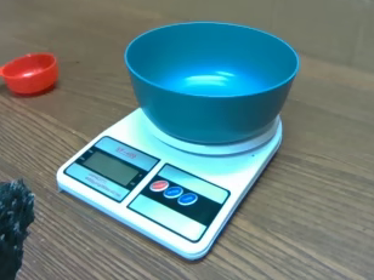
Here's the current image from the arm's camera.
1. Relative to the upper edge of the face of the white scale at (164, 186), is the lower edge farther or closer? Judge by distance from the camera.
Closer
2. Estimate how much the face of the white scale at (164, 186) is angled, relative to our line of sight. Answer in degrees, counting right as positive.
-6
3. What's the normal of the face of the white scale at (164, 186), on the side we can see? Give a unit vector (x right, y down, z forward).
[-0.04, -0.74, -0.67]
